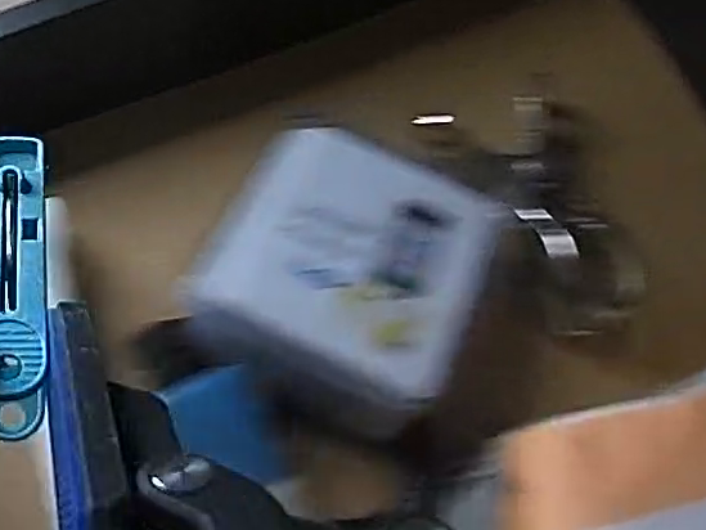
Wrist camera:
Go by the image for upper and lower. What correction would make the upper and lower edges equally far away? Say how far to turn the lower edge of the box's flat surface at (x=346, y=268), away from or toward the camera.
turn it 30° away from the camera
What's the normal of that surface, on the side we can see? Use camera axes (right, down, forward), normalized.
[0.23, -0.50, -0.84]
